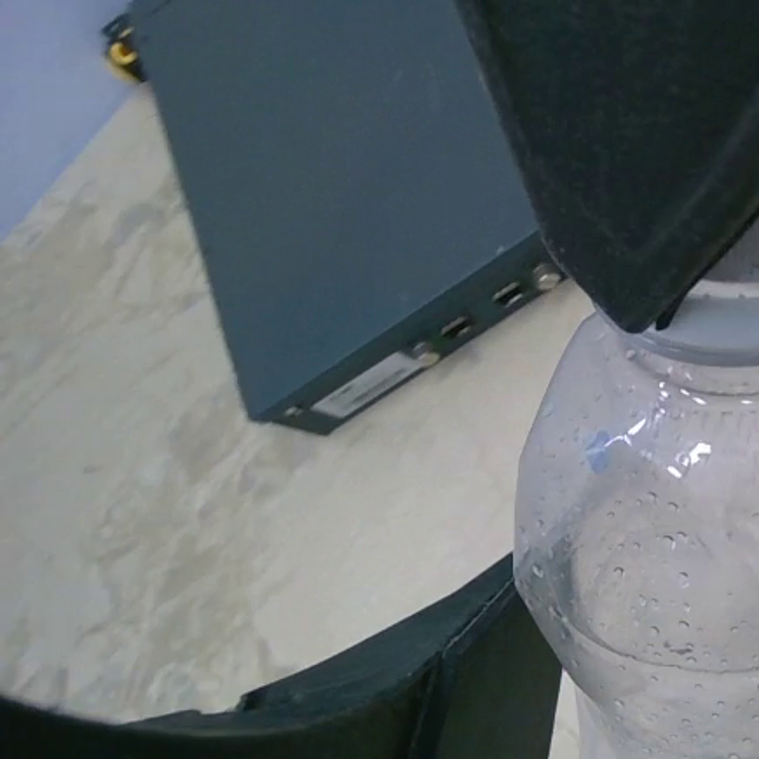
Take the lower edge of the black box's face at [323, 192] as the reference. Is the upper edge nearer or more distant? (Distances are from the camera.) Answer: More distant.
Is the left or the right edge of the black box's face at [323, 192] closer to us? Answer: Right.
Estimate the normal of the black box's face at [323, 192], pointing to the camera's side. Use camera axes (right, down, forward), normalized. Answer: [-0.63, -0.27, -0.73]
